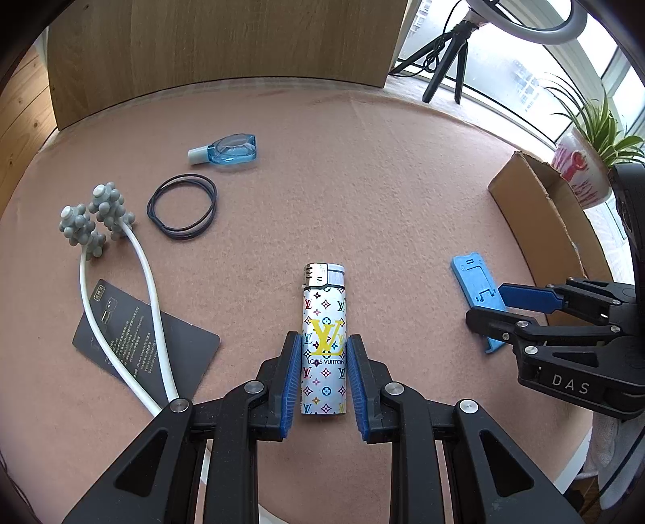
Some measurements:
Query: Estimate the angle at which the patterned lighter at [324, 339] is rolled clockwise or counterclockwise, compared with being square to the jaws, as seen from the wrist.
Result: 1 degree CW
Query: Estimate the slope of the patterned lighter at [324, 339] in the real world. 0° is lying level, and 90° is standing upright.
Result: 3 degrees
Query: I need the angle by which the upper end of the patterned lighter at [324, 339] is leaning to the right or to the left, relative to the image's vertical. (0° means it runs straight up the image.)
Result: 1 degree right
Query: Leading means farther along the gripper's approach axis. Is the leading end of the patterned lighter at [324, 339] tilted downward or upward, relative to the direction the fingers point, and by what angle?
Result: 52 degrees up
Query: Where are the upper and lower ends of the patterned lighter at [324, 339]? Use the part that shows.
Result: [325, 263] and [323, 415]
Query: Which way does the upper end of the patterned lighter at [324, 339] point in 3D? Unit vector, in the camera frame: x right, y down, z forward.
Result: (0.01, -0.91, 0.42)
